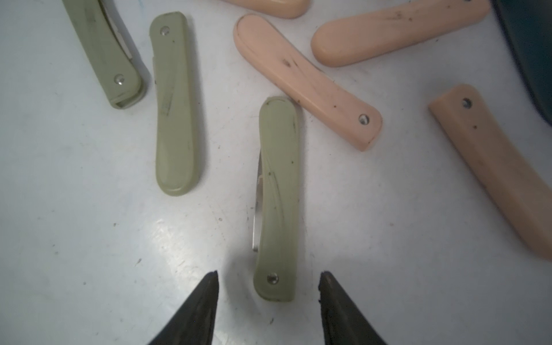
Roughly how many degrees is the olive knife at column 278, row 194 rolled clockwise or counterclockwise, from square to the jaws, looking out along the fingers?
clockwise by 3°
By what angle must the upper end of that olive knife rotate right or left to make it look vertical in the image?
turn it left by 3°
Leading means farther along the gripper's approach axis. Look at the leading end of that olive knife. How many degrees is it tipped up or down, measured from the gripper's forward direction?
up by 59°
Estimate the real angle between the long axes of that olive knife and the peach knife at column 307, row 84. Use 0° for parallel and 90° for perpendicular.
54°
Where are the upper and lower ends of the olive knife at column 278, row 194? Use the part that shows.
column 282, row 96 and column 273, row 301
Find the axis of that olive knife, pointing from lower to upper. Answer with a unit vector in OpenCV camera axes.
[0.05, -1.00, 0.08]
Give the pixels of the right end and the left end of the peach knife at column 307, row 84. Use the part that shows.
column 376, row 139 and column 234, row 26
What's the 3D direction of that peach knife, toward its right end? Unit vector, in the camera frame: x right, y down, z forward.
[0.78, 0.62, -0.06]
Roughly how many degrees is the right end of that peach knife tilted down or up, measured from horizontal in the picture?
down by 38°
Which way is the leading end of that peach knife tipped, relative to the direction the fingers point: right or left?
left
